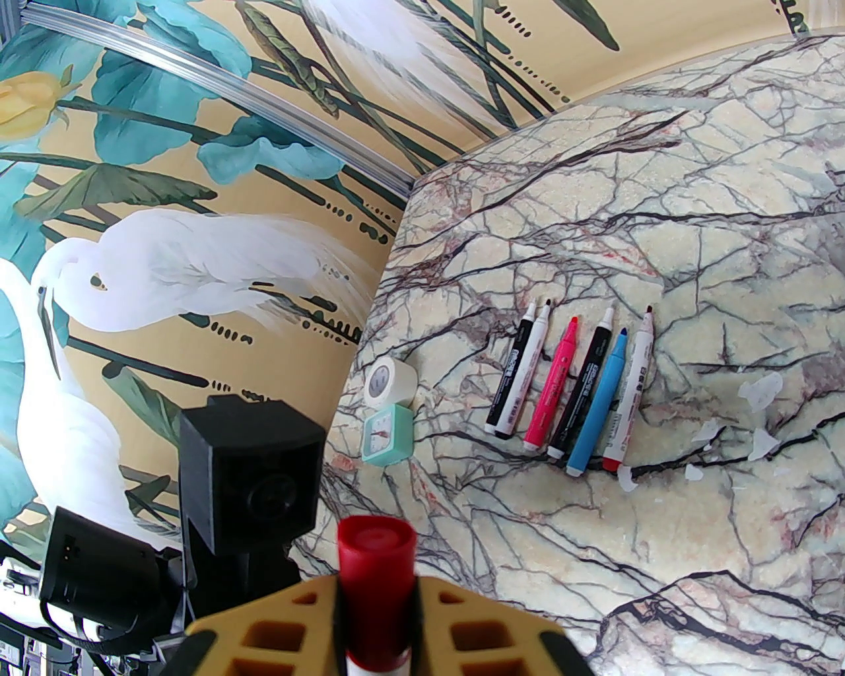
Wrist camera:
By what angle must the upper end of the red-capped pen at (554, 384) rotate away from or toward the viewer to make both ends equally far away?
turn it toward the viewer by 10°
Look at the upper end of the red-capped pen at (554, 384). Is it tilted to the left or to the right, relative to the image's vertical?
right
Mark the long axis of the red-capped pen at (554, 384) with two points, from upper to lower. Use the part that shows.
(576, 317) and (530, 451)
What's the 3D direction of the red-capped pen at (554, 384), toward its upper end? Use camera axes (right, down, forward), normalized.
(0.37, -0.92, 0.15)
